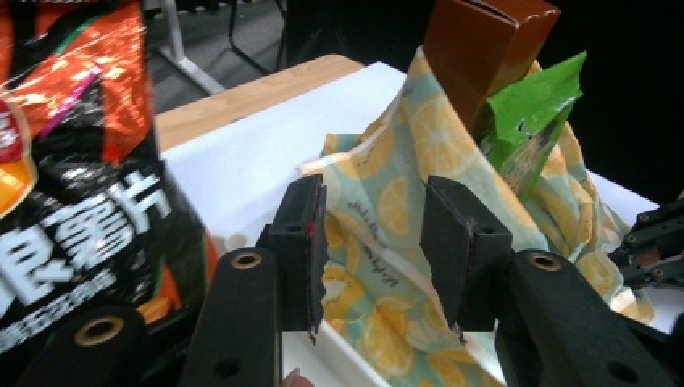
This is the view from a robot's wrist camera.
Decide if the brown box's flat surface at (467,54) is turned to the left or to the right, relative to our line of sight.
Left.
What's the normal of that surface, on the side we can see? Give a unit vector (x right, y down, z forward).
(-0.69, 0.38, -0.61)
